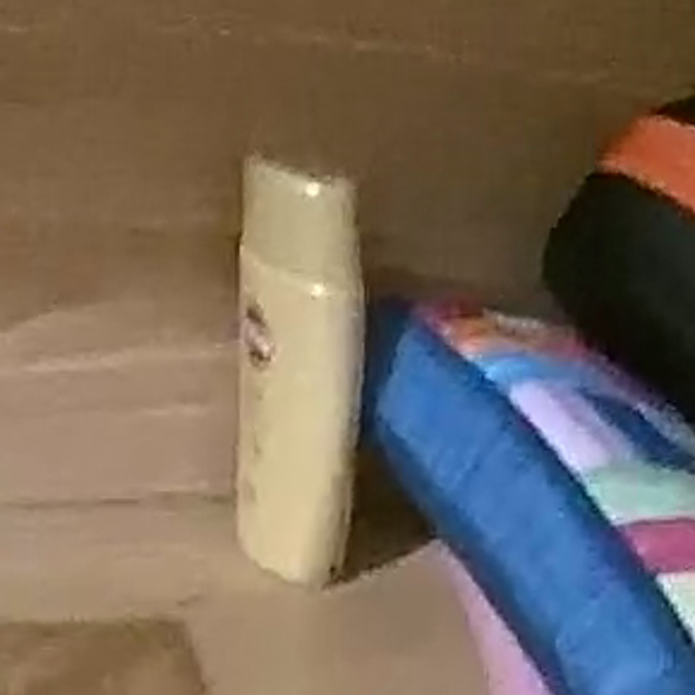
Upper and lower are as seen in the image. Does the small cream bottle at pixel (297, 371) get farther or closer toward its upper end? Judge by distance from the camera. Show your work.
Ends: upper (293, 161); lower (288, 581)
Axis, lower to upper (right, down, forward): (0.09, -0.94, -0.32)
Result: Closer.
